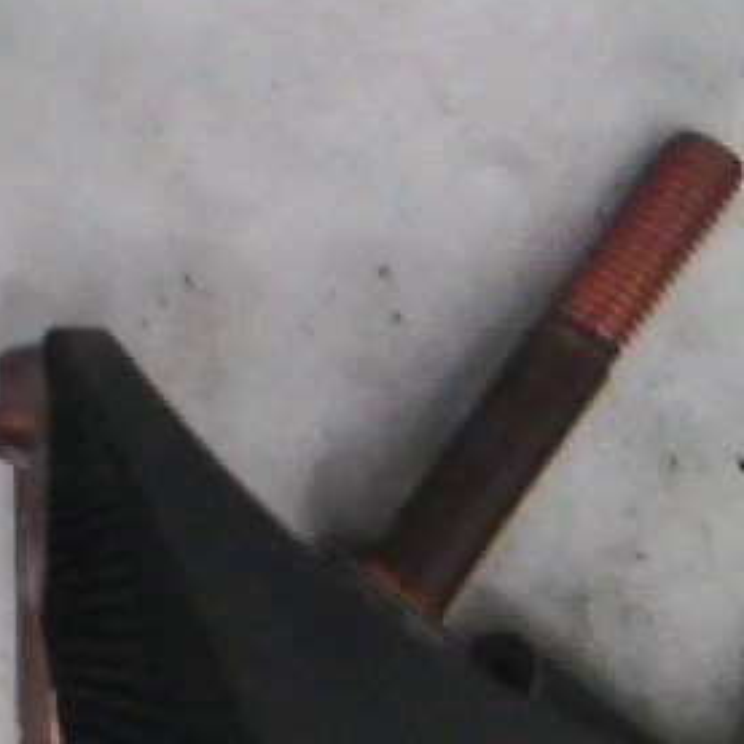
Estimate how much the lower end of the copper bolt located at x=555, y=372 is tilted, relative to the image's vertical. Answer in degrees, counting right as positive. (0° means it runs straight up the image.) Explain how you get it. Ends: lower x=398, y=595; upper x=717, y=143
Result: -35
